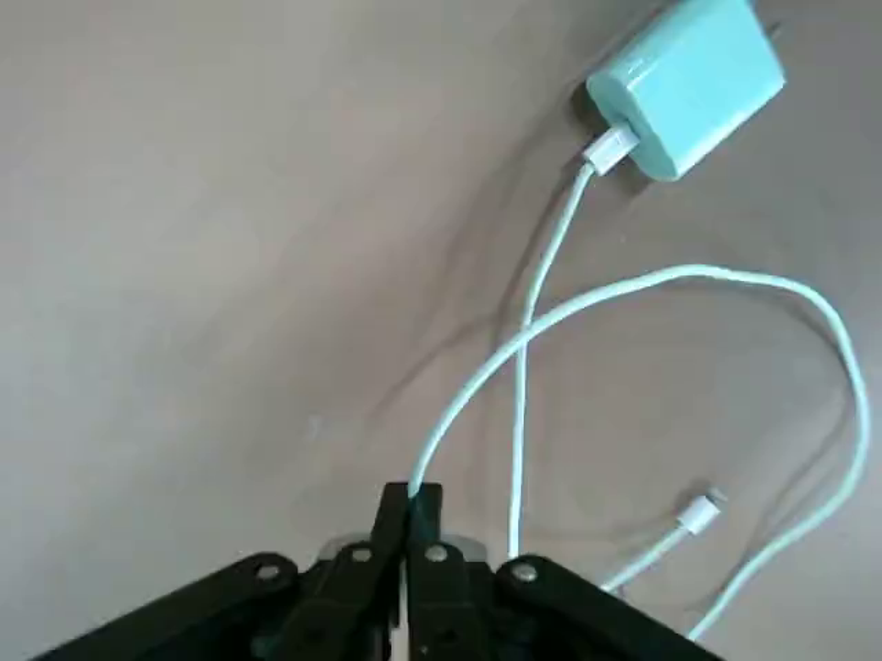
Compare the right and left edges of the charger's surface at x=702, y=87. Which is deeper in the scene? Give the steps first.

Normal (right, down, forward): [0.10, 0.28, -0.96]
Result: right

